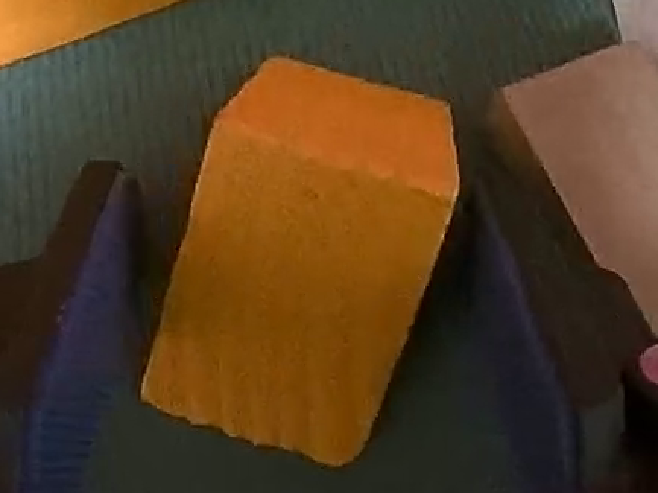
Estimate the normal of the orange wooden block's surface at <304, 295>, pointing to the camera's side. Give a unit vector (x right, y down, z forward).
x=-0.15, y=0.41, z=-0.90

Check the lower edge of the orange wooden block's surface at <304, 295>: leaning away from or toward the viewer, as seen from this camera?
Away from the viewer.

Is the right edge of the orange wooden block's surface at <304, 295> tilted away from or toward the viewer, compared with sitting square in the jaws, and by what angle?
11 degrees toward the viewer.

